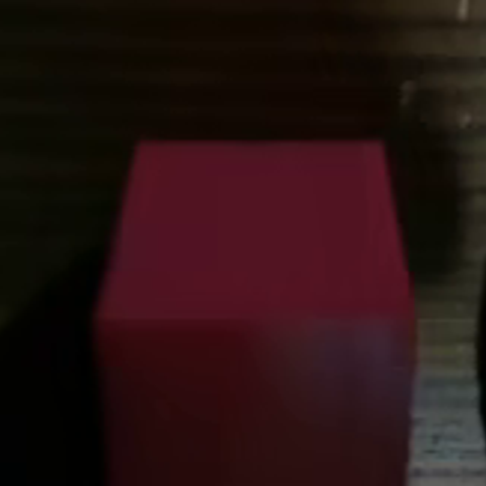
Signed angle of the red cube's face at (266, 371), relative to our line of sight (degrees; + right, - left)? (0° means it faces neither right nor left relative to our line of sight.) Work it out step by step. Normal (right, down, forward): x=-0.03, y=0.49, z=-0.87
Result: -1
